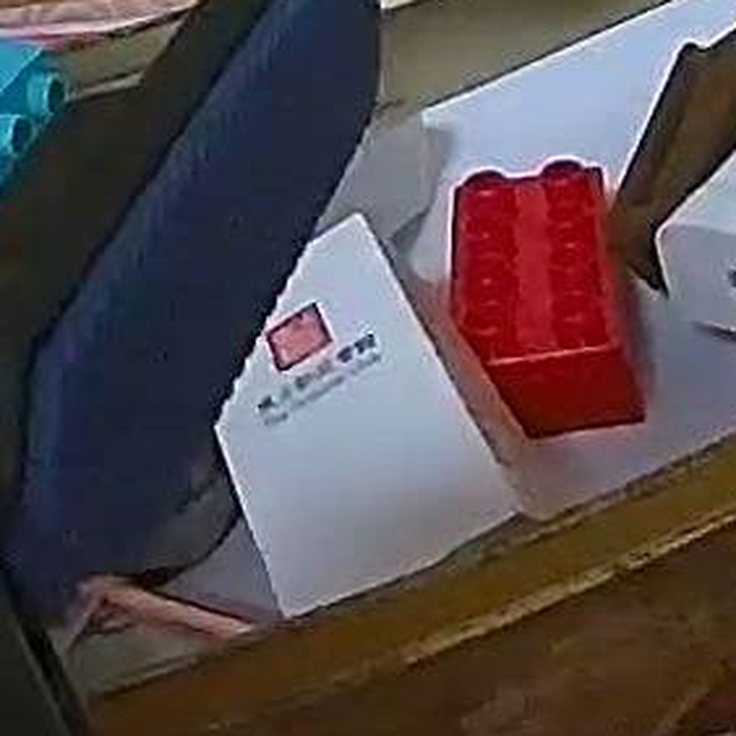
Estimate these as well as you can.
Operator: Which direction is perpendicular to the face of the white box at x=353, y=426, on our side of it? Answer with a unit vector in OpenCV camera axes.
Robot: [-0.09, -0.26, -0.96]
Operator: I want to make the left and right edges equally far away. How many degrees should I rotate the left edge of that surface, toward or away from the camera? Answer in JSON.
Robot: {"turn": "toward", "degrees": 6}
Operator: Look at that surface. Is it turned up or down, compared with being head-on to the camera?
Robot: up
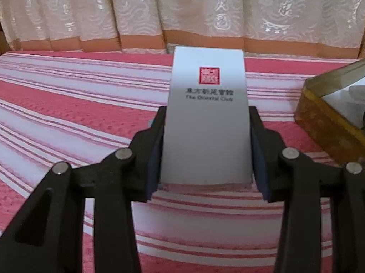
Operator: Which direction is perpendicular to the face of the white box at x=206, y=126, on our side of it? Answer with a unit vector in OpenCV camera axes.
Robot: [0.00, -0.27, -0.96]
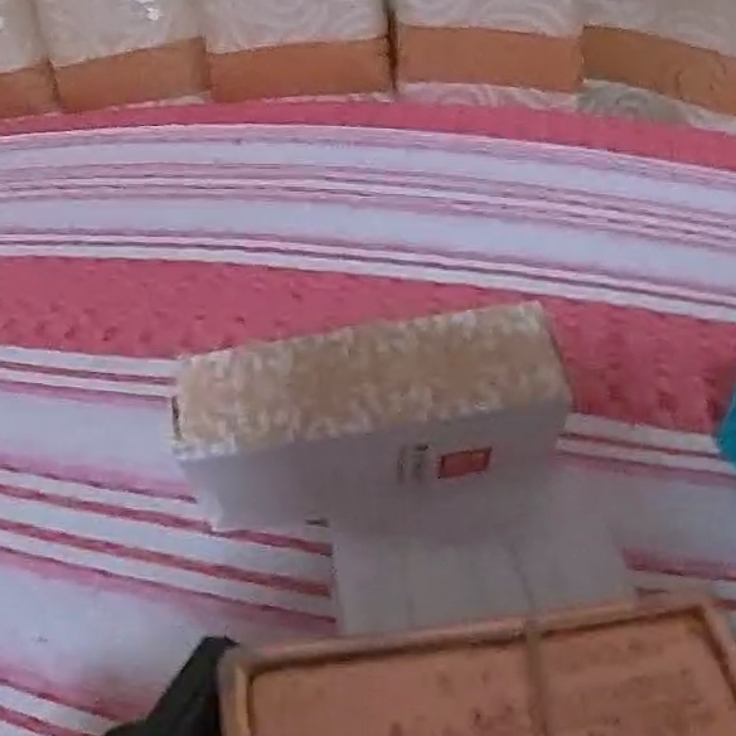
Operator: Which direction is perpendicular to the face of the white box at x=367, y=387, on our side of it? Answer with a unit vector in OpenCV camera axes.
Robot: [-0.02, -0.57, -0.82]
